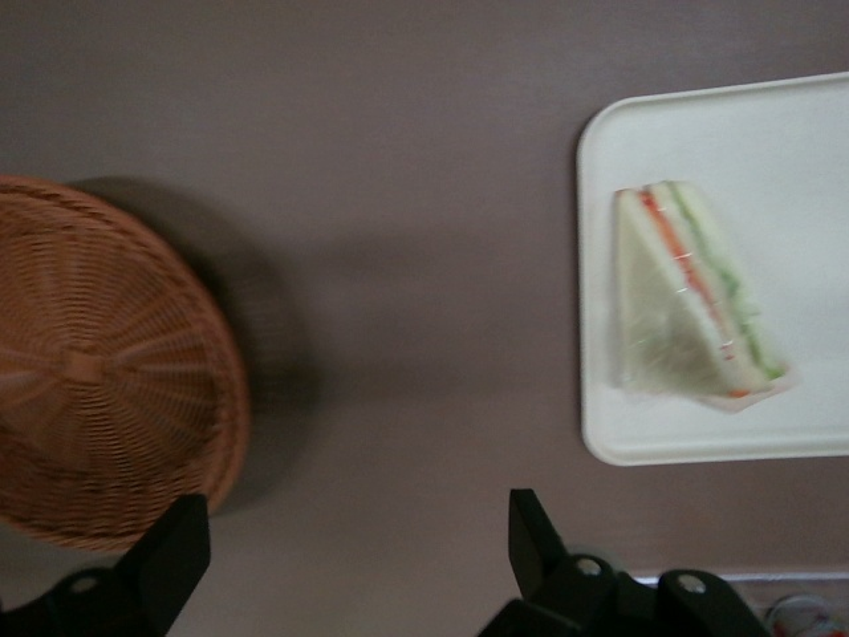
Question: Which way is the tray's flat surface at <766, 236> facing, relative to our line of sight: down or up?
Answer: Down.

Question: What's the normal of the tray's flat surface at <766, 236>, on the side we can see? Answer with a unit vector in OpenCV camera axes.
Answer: (-0.08, 0.29, -0.95)

